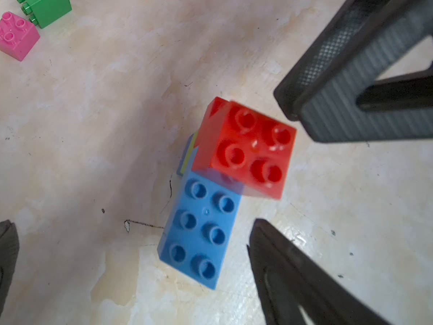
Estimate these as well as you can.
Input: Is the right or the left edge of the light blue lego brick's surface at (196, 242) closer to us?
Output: left
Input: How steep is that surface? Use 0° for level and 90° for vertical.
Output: 5 deg
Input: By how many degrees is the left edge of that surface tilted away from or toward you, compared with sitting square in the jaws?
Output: 4 deg away
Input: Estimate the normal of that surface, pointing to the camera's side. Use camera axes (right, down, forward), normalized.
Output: x=0.26, y=-0.13, z=-0.96
